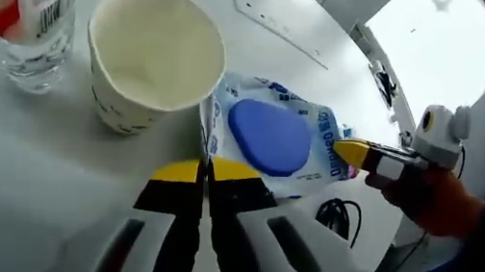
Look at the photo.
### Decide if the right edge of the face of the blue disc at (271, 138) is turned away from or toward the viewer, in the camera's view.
Away.

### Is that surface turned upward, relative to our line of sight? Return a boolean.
True

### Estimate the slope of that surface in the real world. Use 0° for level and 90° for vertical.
6°.

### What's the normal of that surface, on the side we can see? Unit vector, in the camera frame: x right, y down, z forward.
(0.57, -0.24, -0.78)

